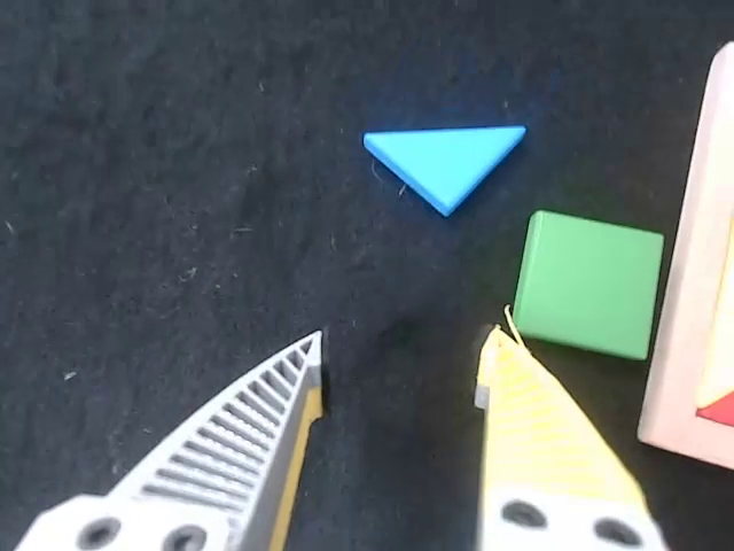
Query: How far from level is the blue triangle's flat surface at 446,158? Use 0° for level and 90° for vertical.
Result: 4°.
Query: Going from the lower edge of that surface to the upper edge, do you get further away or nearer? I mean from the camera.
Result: Further away.
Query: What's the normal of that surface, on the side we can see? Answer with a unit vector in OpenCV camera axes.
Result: [-0.08, -0.20, -0.98]
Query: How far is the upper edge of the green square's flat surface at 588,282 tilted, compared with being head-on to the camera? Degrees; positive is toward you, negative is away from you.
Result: -7
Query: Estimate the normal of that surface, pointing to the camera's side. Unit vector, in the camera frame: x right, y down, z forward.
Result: [-0.04, -0.12, -0.99]
